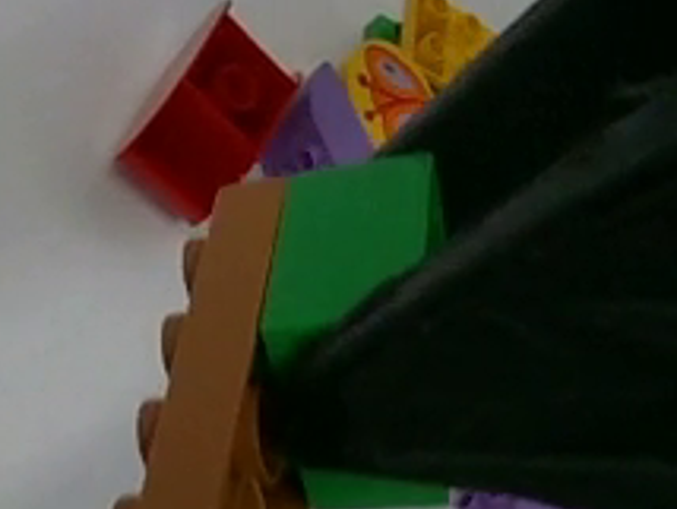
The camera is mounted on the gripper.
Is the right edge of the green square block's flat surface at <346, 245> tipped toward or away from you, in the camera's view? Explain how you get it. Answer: Normal (right, down, forward): x=-0.20, y=-0.80, z=-0.57
Result: Toward me
